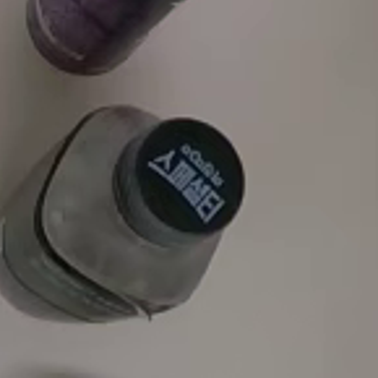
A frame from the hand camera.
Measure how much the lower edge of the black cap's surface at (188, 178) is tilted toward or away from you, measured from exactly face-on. toward me by 14°
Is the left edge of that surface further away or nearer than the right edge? nearer
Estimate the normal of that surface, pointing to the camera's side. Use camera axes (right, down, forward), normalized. [0.36, -0.21, -0.91]
